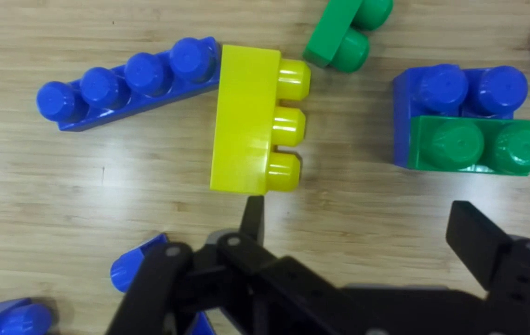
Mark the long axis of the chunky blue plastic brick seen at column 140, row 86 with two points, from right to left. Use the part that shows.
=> column 223, row 59 and column 43, row 118
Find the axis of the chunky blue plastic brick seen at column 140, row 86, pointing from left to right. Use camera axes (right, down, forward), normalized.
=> x=0.94, y=-0.28, z=-0.17
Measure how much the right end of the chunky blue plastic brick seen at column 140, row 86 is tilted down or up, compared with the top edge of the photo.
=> up by 18 deg
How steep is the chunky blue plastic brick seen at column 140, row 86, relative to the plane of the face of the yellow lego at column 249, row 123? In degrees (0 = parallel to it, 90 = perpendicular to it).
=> 2 deg
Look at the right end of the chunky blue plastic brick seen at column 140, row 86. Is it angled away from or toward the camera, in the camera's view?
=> toward
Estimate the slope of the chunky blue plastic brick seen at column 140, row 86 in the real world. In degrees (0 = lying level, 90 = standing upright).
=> 0 deg
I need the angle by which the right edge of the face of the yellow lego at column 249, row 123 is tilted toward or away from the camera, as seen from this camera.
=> toward by 9 deg
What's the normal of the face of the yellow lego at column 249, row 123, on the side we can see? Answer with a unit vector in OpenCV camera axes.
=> x=-0.11, y=0.07, z=-0.99
